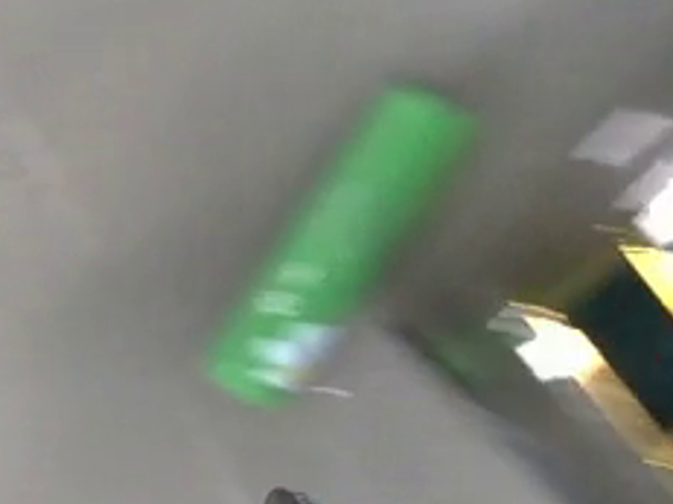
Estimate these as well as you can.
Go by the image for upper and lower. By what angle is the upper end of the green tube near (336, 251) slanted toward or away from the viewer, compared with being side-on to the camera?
away by 2 degrees
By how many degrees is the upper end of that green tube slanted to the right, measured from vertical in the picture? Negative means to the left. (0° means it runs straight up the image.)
33
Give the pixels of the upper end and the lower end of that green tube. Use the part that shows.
(438, 95) and (239, 399)
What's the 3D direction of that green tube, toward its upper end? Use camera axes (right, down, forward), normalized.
(0.54, -0.84, 0.04)
